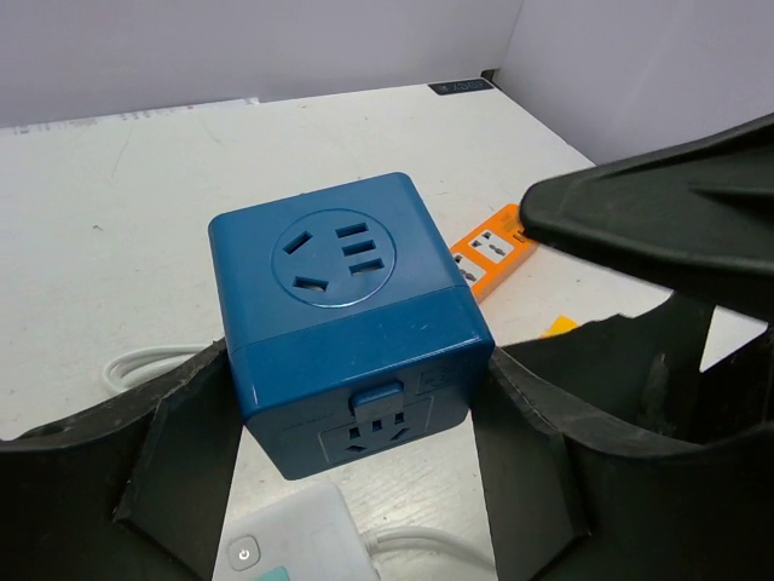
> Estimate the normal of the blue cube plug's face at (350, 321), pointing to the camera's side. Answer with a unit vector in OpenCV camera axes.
(-0.02, -0.53, -0.85)
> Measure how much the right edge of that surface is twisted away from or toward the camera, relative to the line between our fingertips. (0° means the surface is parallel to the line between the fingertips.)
2 degrees toward the camera
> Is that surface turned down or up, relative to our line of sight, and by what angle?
28 degrees up
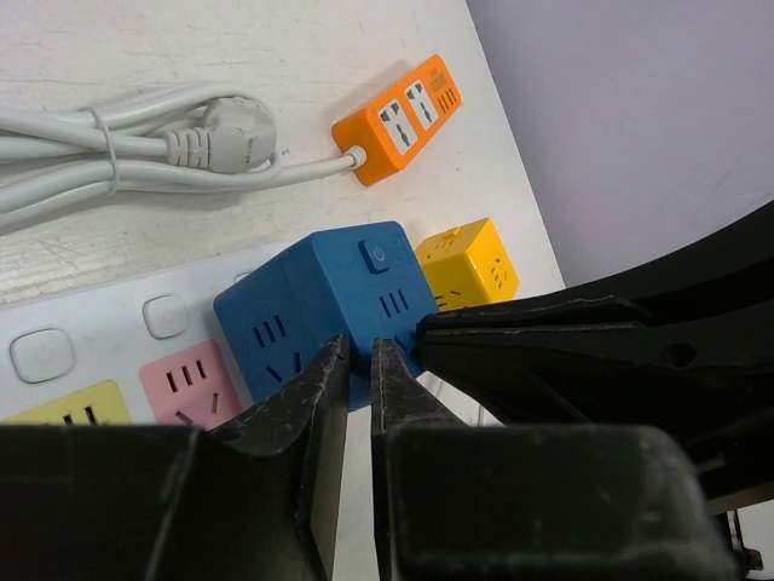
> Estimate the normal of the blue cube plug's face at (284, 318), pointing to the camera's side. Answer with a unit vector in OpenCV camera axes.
(-0.54, 0.20, -0.82)
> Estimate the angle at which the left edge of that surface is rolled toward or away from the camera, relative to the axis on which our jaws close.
33 degrees away from the camera
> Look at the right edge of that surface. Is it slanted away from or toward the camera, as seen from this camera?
toward the camera
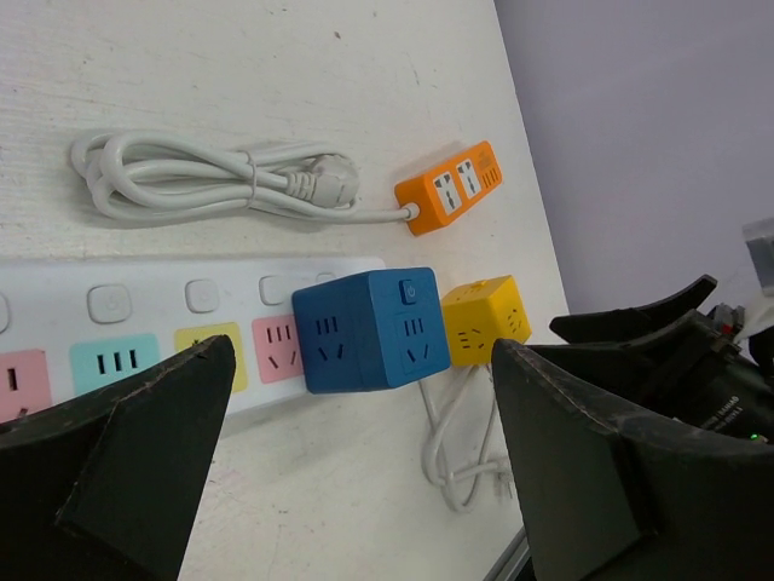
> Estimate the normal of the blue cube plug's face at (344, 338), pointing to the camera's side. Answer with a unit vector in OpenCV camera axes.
(-0.61, 0.07, -0.79)
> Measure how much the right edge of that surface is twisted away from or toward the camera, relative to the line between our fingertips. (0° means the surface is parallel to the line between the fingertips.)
38 degrees toward the camera
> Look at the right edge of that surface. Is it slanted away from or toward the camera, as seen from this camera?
toward the camera
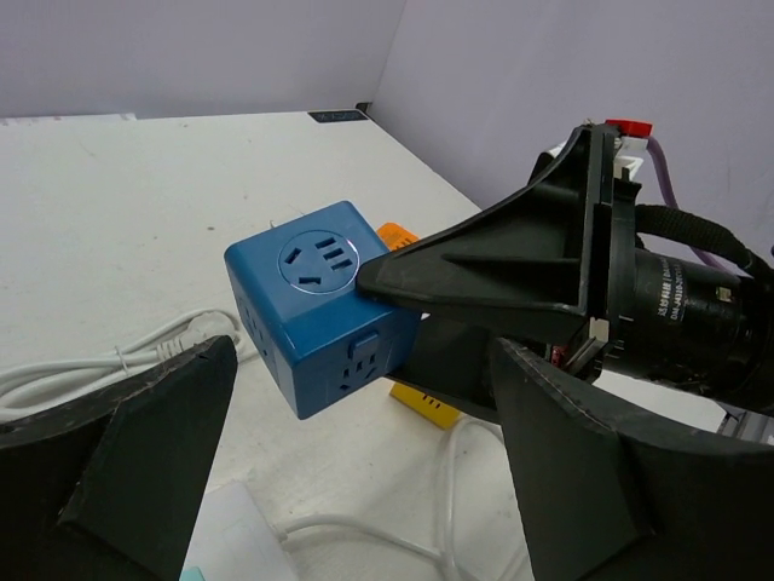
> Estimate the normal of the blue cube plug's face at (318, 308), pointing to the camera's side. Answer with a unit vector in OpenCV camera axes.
(0.10, -0.56, -0.82)
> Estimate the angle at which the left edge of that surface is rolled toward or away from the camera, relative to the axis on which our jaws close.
5 degrees toward the camera
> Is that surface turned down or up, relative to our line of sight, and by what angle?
32 degrees up
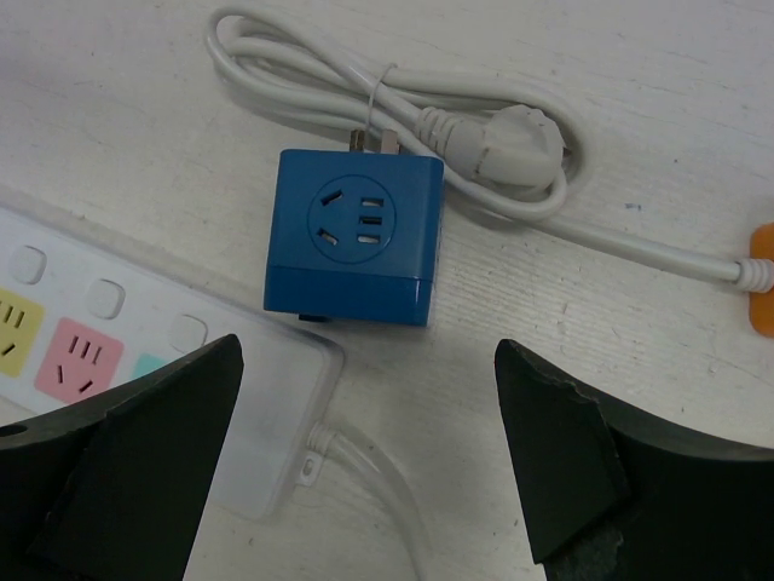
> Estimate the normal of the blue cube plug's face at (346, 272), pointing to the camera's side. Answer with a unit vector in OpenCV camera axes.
(-0.11, -0.07, -0.99)
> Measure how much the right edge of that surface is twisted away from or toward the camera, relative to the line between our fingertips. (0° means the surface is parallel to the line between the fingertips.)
6 degrees toward the camera
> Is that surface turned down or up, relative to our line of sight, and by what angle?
6 degrees up
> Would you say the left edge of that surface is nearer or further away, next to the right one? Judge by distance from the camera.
further away
